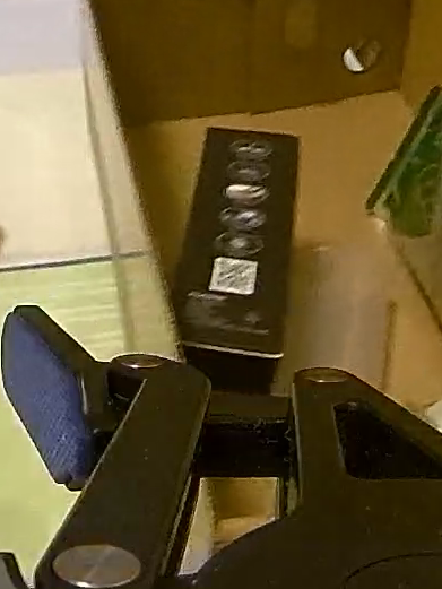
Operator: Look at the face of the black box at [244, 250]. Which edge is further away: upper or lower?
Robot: Upper.
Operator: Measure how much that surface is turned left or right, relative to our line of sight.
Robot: Right by 11 degrees.
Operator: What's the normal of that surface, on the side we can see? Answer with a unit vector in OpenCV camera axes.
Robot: x=0.12, y=-0.67, z=-0.73
